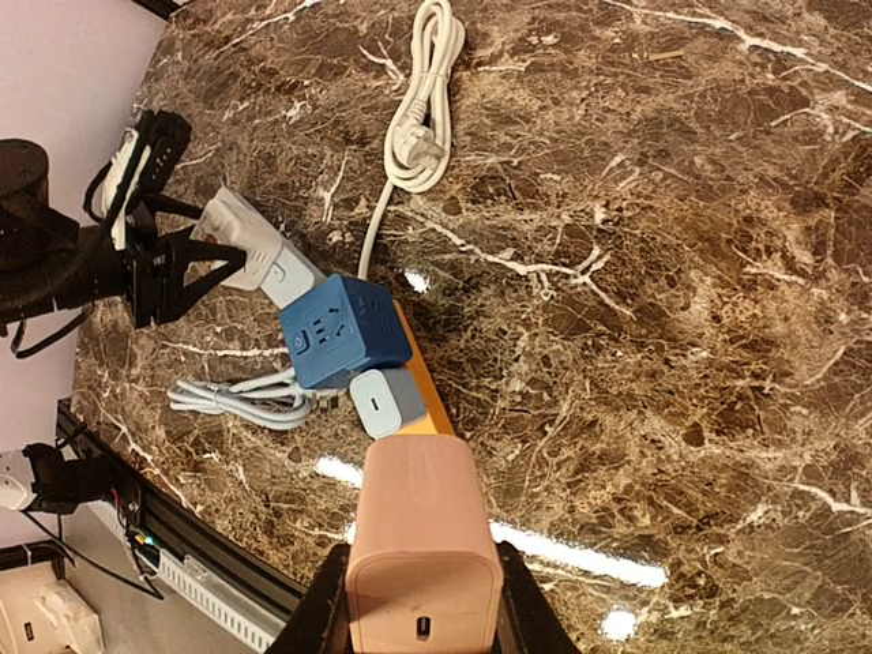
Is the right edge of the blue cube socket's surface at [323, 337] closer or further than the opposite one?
closer
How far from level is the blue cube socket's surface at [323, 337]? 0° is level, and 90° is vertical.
3 degrees
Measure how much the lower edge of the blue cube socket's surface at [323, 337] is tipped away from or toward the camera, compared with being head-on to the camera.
toward by 4 degrees
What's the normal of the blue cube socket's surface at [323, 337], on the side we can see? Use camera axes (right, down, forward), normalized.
[-0.42, -0.08, -0.90]
